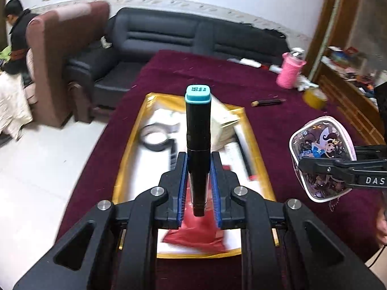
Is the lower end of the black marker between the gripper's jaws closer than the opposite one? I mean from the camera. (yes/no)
no
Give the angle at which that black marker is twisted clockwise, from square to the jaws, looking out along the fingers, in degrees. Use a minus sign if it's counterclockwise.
-1
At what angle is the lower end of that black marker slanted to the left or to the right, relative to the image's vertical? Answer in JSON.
{"direction": "none", "degrees": 0}
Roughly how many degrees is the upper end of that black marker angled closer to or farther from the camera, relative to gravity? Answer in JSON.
{"direction": "farther", "degrees": 9}
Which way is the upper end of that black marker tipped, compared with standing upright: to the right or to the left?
left
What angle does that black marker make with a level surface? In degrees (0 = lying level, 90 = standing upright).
72 degrees
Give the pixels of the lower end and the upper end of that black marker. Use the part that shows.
[199, 217] and [198, 84]
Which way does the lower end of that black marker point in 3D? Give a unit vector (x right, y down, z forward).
[0.02, 0.82, 0.57]
